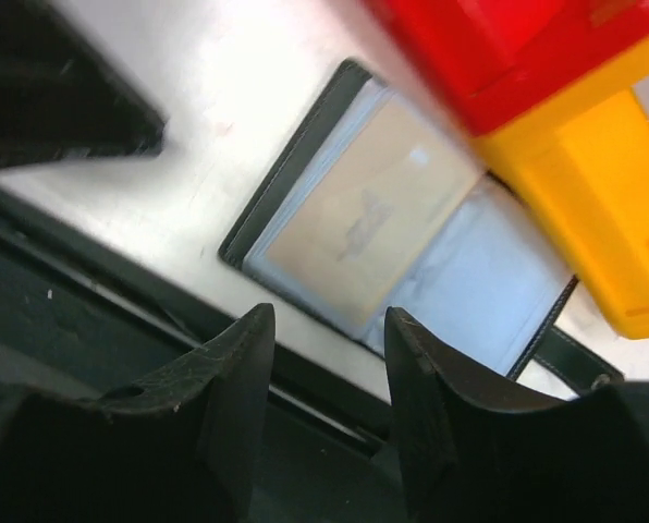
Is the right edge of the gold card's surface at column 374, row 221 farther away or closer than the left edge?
farther away
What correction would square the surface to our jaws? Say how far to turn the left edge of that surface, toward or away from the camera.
turn it 6° away from the camera
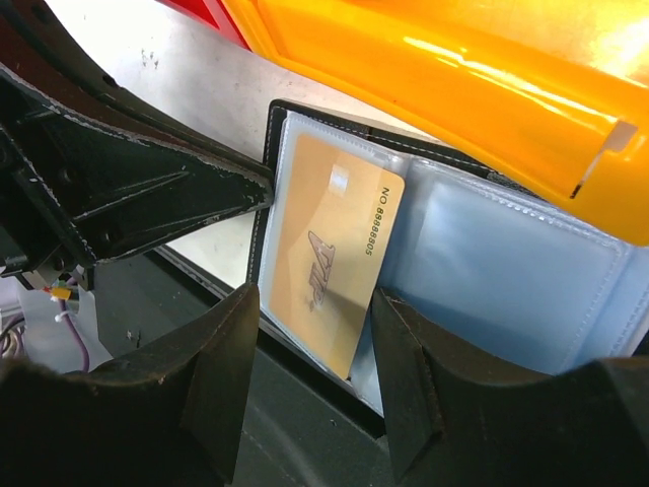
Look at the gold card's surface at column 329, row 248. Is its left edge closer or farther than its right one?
farther
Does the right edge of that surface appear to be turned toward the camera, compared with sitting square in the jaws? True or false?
true
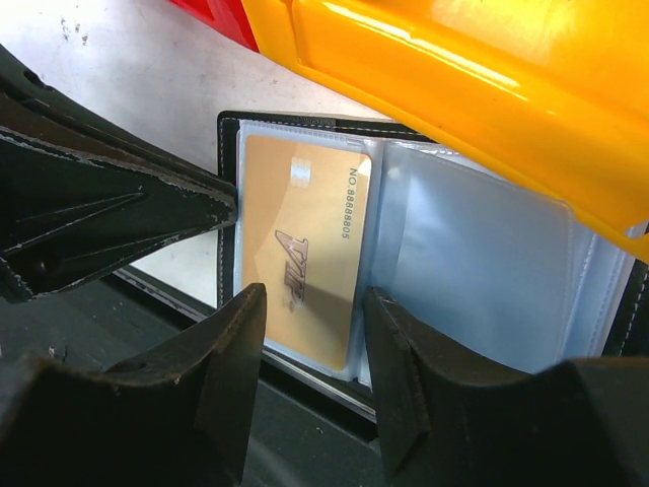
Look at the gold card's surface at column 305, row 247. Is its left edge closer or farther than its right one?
farther
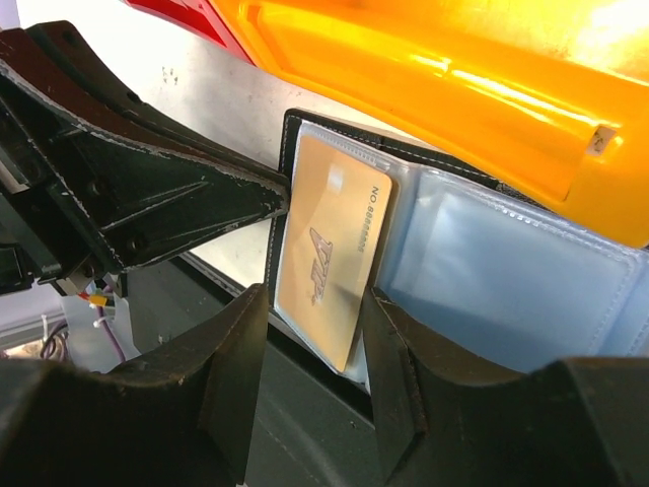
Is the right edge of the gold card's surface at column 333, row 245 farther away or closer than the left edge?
closer
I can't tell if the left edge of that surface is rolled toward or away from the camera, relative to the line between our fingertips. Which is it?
away
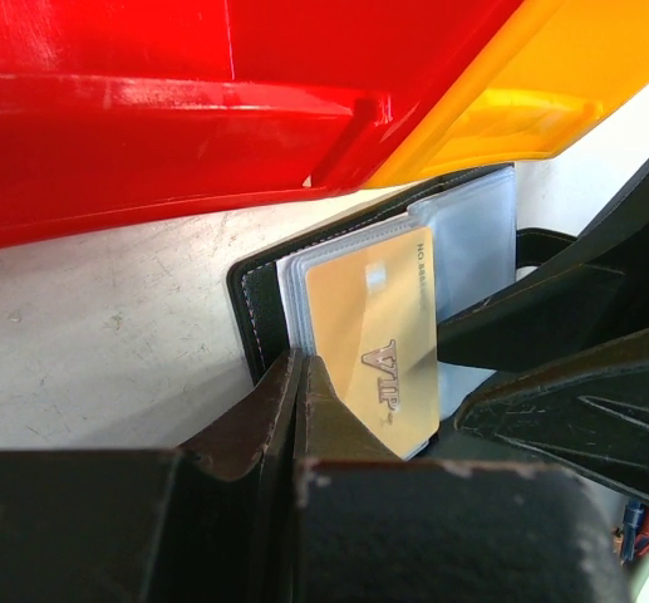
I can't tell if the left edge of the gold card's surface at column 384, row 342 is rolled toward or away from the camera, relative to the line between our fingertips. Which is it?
toward
